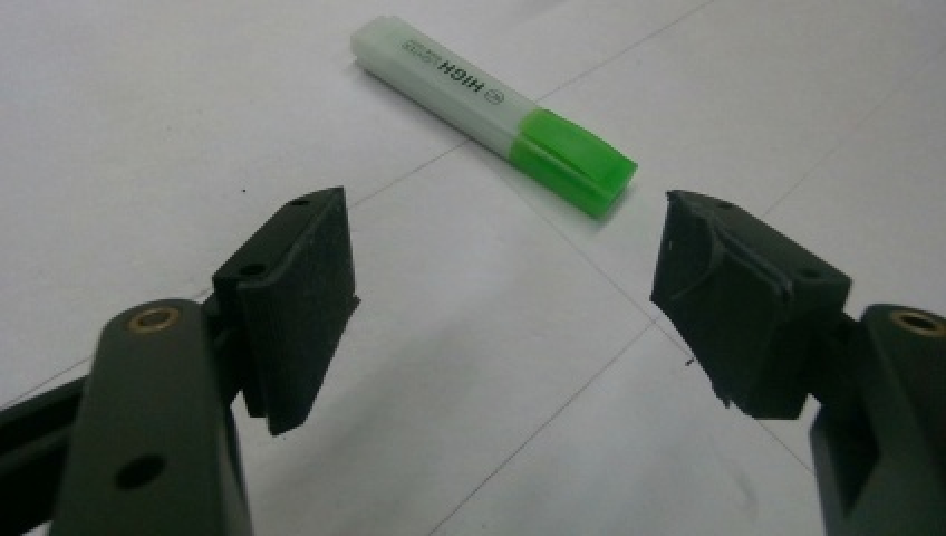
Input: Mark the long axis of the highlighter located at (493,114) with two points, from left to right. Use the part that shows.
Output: (354,29) and (621,194)
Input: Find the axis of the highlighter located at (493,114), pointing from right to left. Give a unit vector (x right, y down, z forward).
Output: x=-0.79, y=-0.57, z=0.23
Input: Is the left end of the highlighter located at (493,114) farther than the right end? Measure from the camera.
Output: Yes.
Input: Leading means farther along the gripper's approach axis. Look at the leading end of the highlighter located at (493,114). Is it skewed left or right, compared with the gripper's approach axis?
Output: Left.
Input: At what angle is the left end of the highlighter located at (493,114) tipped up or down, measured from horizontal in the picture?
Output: 32 degrees up.
